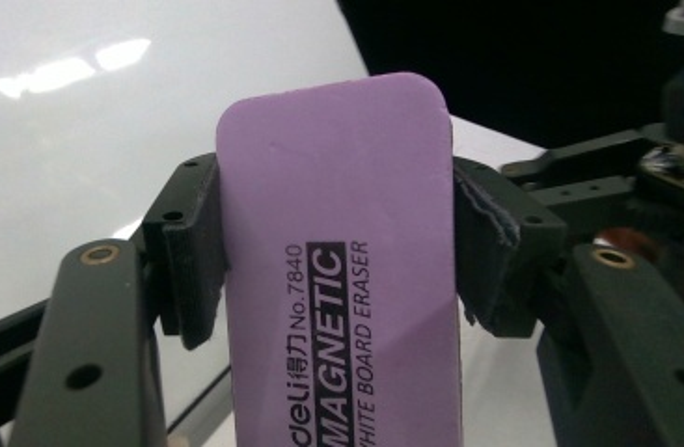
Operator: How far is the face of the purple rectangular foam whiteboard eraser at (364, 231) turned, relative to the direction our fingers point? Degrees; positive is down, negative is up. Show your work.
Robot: Normal (right, down, forward): [-0.19, 0.09, -0.98]
Fingers: [-0.08, -0.30, 0.95]
Result: -12
